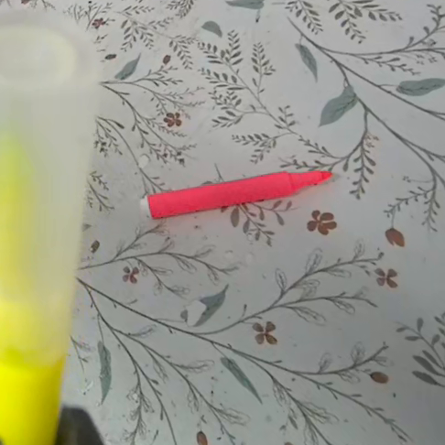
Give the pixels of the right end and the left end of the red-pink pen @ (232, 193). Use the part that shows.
(332, 175) and (141, 208)
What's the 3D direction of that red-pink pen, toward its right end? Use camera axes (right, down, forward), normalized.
[0.98, -0.19, 0.07]
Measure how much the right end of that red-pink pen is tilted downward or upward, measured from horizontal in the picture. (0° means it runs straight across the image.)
Upward by 10°.
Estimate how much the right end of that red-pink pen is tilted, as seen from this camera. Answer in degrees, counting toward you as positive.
-6
